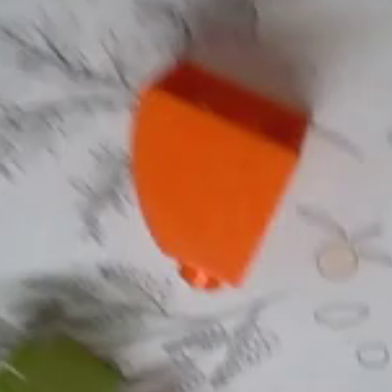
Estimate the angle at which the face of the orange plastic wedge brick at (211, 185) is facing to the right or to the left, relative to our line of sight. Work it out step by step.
Normal (right, down, forward): [-0.22, 0.29, -0.93]
Result: 12 deg left

